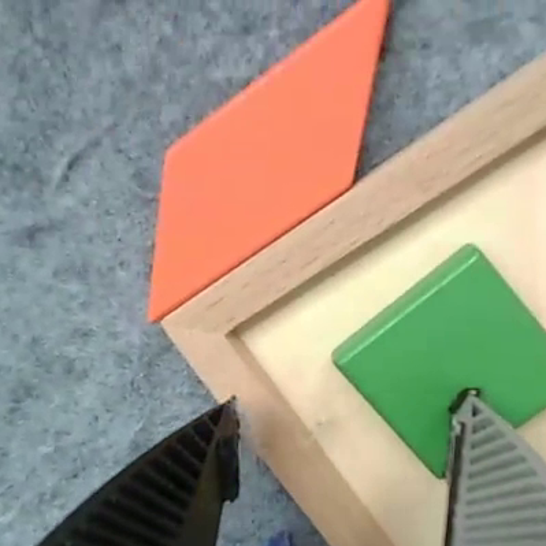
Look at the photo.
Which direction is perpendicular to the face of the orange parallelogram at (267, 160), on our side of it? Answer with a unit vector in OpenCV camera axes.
(-0.09, 0.20, -0.98)
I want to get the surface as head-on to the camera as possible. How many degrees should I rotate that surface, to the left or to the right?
Turn it 6° to the right
